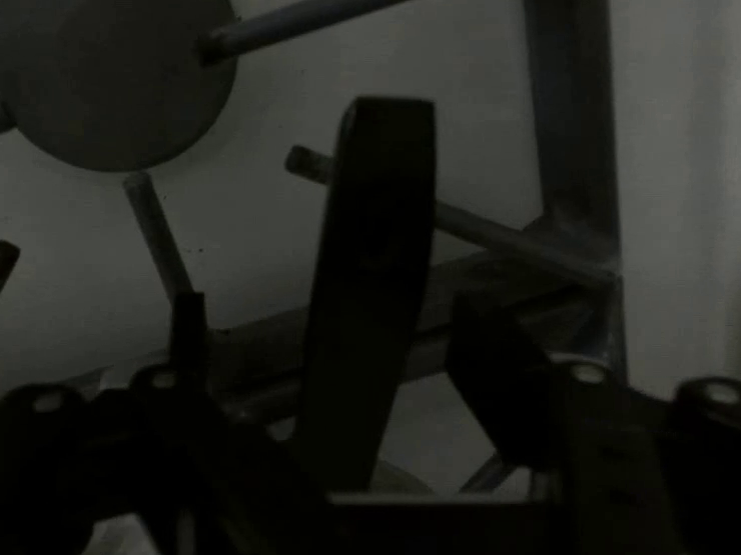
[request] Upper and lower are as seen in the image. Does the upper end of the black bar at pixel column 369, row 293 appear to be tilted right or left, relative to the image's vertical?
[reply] Right.
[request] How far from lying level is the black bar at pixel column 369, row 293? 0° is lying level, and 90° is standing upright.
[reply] 3 degrees.
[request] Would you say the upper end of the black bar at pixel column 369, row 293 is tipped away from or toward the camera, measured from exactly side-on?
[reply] Toward.
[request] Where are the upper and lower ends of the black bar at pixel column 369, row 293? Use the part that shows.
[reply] column 406, row 98 and column 332, row 490
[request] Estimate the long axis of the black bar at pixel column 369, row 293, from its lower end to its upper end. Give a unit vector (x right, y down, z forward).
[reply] [0.16, -0.86, -0.48]
